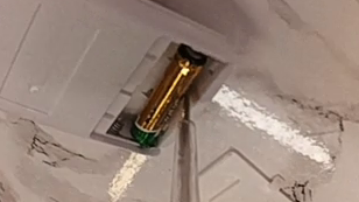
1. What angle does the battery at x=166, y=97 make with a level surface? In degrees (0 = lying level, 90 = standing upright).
4°.
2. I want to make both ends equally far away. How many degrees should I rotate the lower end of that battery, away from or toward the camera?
Turn it 34° toward the camera.
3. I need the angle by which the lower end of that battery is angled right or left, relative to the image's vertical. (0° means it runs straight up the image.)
31° left.
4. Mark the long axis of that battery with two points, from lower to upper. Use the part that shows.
x=138, y=144 and x=195, y=50
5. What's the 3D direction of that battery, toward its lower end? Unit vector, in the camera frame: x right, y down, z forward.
x=-0.45, y=0.71, z=0.54
